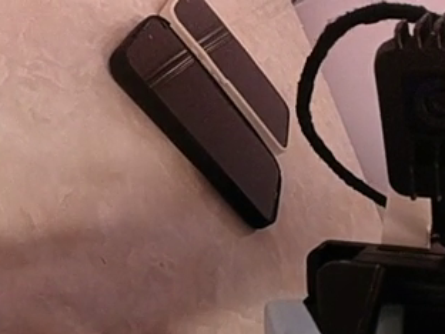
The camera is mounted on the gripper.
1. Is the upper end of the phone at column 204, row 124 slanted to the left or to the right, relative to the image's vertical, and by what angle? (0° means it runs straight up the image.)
to the left by 40 degrees
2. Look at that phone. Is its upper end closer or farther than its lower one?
closer
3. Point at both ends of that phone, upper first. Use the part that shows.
column 127, row 33 and column 280, row 216
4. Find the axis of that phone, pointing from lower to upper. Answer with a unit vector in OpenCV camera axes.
(-0.61, -0.72, -0.34)
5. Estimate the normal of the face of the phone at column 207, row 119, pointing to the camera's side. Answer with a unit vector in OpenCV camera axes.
(0.78, -0.43, -0.46)
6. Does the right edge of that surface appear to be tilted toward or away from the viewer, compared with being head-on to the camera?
away from the viewer
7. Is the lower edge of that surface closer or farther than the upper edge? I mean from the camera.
closer
